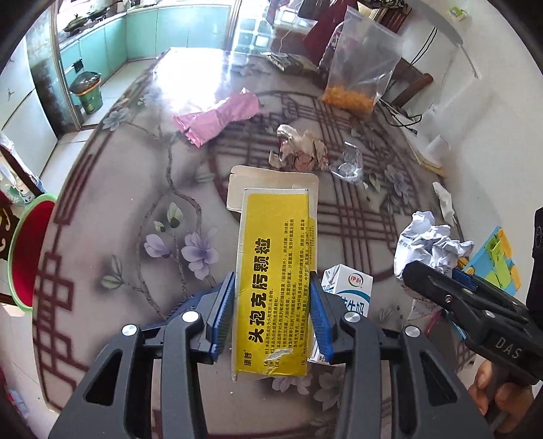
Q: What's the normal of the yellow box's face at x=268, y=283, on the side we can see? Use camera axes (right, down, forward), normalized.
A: [-0.04, -0.32, -0.95]
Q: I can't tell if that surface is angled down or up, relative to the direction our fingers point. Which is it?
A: Up.
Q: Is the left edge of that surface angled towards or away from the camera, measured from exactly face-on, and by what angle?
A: Away from the camera by 3 degrees.
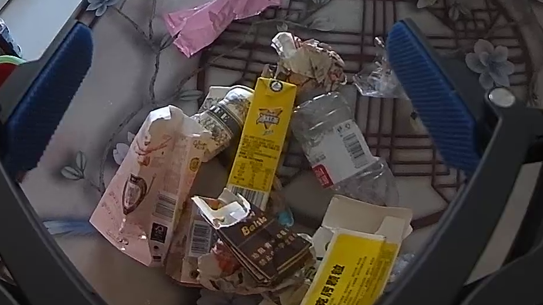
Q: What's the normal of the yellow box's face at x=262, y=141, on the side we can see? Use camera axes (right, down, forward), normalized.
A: [0.01, -0.13, -0.99]
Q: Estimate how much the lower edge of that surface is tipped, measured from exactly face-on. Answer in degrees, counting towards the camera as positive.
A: 10
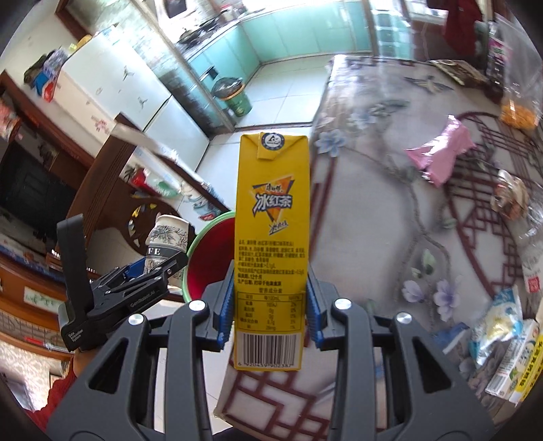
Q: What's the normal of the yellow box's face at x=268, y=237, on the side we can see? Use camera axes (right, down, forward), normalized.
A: [-0.02, -0.08, -1.00]
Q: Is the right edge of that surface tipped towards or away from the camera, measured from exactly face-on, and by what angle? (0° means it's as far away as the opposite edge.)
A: Towards the camera by 2 degrees.
